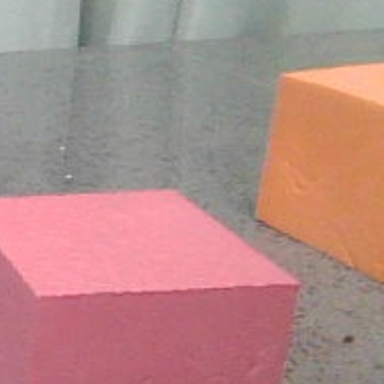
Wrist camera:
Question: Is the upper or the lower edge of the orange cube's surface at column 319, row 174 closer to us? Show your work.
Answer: Normal (right, down, forward): [-0.80, 0.15, -0.58]
Result: upper

